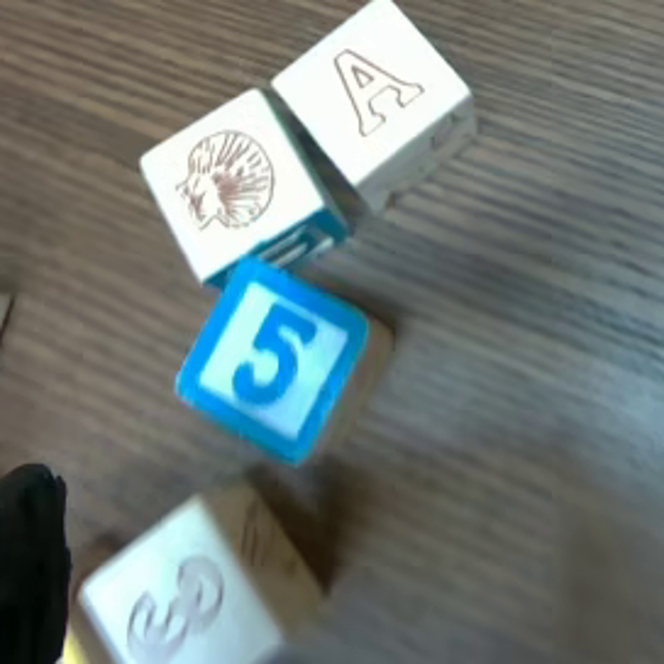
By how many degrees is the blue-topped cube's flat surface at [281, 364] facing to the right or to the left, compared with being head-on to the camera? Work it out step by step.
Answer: Normal (right, down, forward): x=-0.21, y=-0.08, z=-0.97
Result: Left by 16 degrees.
